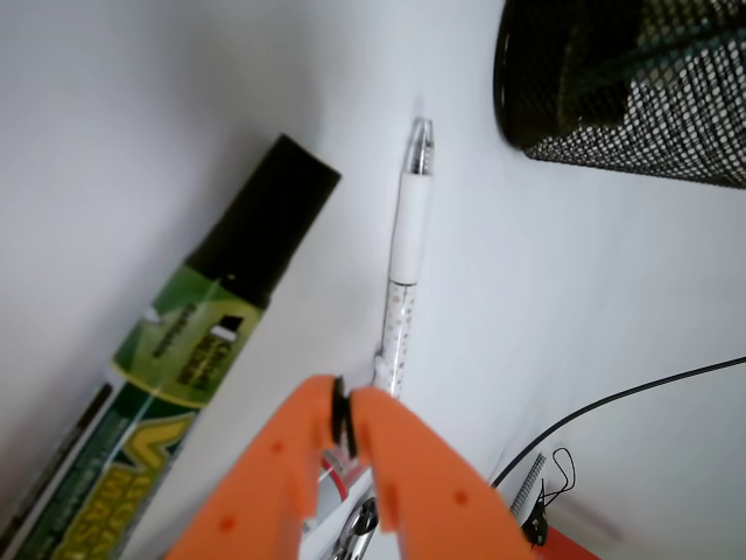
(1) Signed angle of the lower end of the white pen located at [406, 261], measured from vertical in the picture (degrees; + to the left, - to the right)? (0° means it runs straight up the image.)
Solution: 8
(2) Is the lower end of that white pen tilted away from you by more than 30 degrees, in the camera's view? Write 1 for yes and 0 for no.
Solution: 0
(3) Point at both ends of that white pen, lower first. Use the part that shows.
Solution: [388, 396] and [426, 118]
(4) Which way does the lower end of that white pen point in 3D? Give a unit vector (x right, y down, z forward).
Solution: x=-0.10, y=0.92, z=0.38
